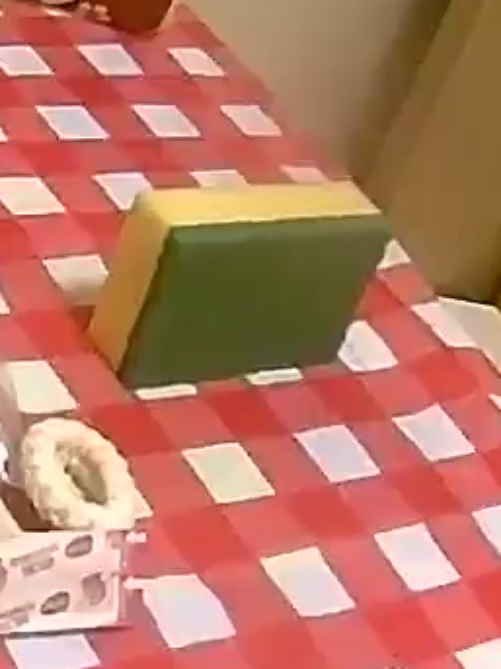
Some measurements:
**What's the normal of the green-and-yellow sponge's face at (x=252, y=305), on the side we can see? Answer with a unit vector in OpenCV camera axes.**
(0.56, 0.60, -0.57)

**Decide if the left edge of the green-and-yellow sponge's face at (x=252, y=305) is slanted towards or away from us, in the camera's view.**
Towards us

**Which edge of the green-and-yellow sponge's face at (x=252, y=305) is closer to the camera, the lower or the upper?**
The upper edge

